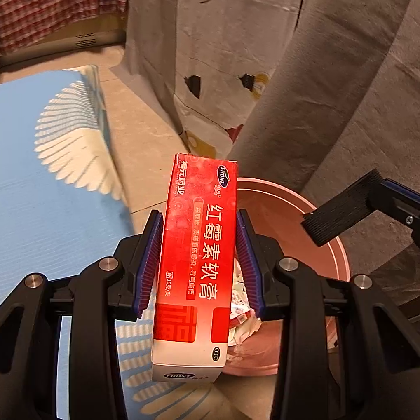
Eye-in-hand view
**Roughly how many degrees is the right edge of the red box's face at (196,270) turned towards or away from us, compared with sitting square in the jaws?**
8 deg away from us

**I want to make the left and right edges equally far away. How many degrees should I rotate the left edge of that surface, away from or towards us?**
Turn it 8 deg away from us

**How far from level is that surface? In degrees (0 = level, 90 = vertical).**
10 deg

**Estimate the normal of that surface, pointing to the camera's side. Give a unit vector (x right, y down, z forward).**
x=0.18, y=-0.34, z=-0.92

